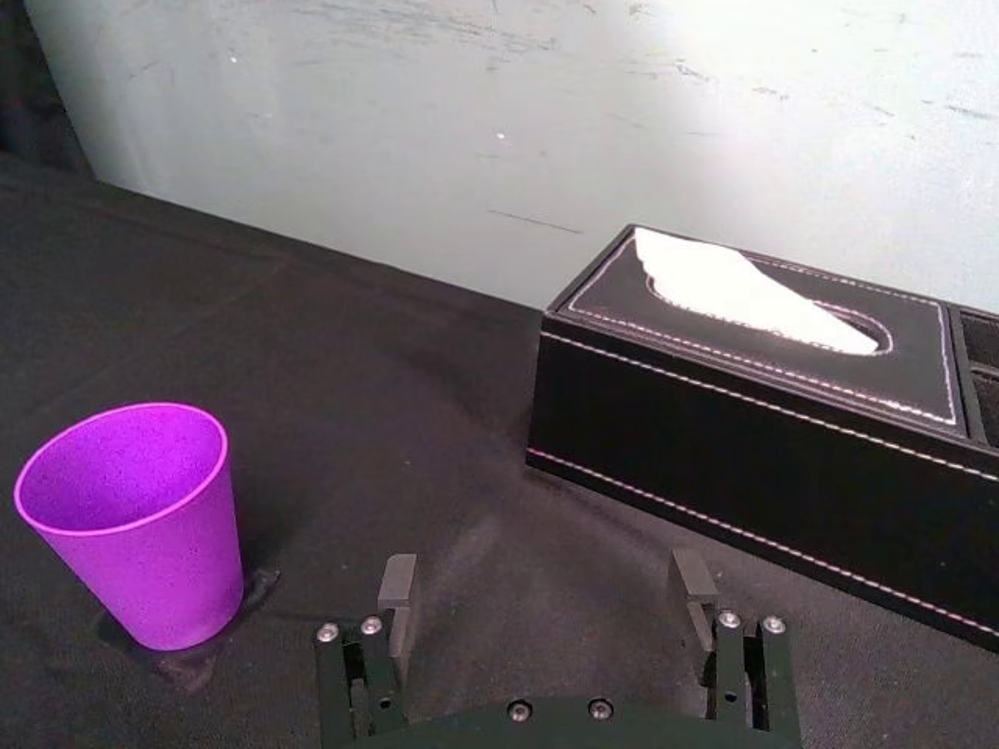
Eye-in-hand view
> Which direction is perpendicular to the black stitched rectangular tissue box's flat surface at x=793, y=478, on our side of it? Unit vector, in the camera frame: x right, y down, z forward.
(-0.47, 0.51, -0.73)
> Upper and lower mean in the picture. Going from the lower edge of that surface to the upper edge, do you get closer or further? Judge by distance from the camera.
closer
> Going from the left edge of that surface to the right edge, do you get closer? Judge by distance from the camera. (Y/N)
Y
